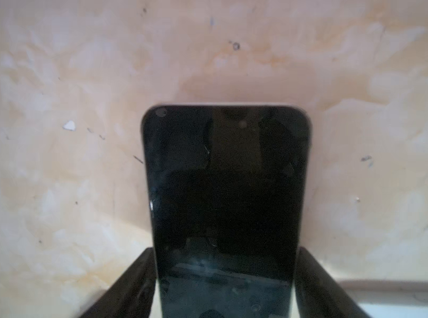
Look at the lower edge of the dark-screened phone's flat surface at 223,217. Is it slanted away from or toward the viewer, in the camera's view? Away from the viewer.
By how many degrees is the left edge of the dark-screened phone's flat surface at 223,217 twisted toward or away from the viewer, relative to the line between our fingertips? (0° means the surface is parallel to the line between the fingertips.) 5° away from the viewer.
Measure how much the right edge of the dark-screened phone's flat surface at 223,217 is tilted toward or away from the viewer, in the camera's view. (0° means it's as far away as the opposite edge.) 6° toward the viewer.
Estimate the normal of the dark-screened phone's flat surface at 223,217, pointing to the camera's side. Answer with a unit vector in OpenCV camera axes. (-0.13, 0.22, -0.97)
